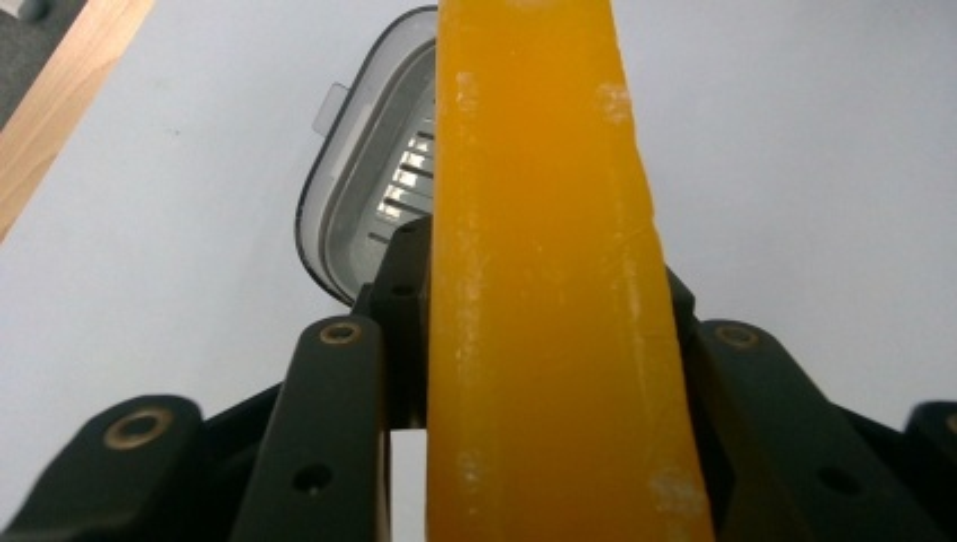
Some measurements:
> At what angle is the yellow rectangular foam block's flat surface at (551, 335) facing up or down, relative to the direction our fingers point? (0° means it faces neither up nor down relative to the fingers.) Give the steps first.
Normal (right, down, forward): x=0.01, y=-0.34, z=-0.94
Fingers: x=0.00, y=-0.30, z=0.95
Result: up by 37°
